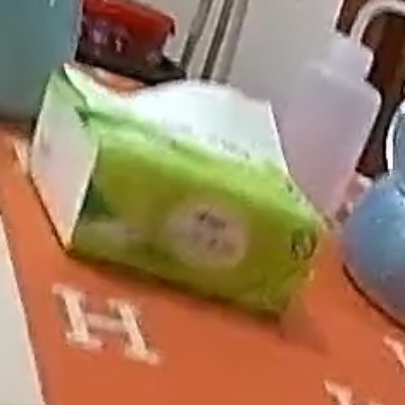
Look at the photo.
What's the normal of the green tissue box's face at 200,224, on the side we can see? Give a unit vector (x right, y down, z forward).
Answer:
(0.31, 0.37, -0.87)
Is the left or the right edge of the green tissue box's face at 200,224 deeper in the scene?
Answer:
The right edge
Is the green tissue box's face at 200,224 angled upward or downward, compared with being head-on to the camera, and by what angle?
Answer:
Downward by 24 degrees
